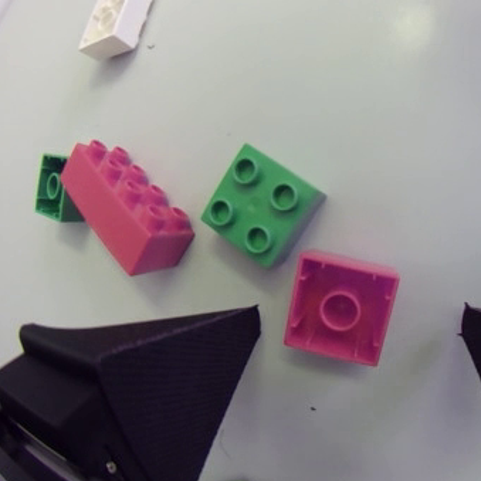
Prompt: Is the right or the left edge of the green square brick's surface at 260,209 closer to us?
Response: The right edge.

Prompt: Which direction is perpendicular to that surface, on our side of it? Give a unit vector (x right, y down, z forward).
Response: (-0.40, 0.04, -0.91)

